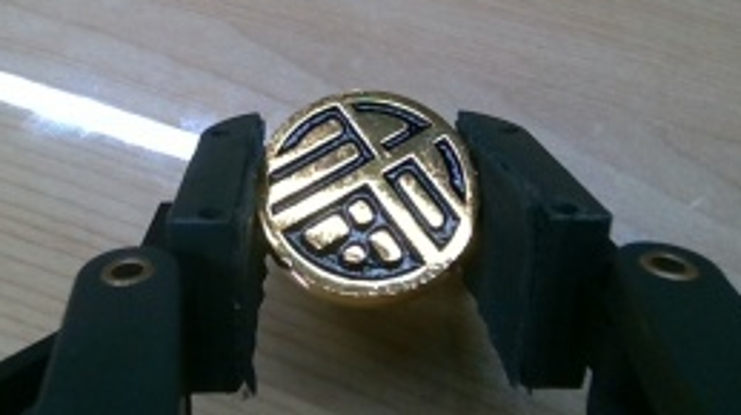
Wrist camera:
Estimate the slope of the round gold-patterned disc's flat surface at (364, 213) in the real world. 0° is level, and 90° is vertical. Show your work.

Normal (right, down, forward): x=0.02, y=-0.36, z=-0.93
Up: x=0.03, y=-0.32, z=-0.95
Result: 2 degrees

